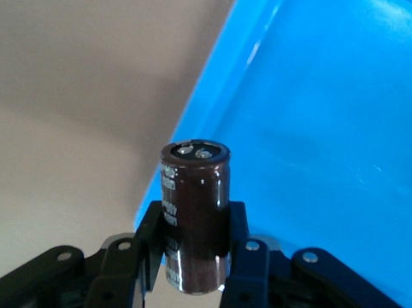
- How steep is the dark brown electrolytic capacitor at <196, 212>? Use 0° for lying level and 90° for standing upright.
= 10°
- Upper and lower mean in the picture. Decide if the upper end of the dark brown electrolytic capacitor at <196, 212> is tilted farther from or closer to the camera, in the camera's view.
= Closer to the camera
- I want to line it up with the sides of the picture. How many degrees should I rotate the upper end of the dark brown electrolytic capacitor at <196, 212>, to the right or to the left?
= Turn it to the right by 1°
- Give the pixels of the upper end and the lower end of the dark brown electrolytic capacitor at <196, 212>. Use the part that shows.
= <194, 140> and <198, 294>
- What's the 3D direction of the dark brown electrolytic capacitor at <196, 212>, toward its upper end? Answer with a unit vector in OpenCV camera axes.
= x=-0.01, y=-0.94, z=-0.34
